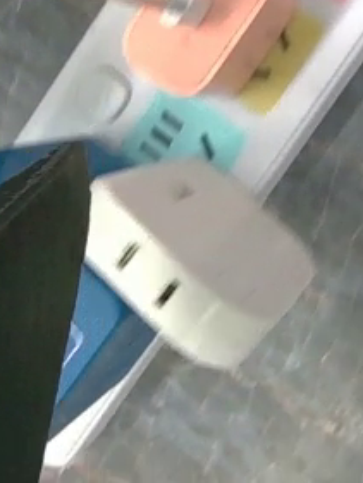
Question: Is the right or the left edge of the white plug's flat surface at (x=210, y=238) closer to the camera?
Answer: the left edge

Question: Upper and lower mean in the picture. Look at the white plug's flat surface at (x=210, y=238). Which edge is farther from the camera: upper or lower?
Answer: the upper edge

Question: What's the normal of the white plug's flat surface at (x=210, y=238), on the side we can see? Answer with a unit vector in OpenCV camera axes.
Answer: x=0.54, y=-0.72, z=-0.44

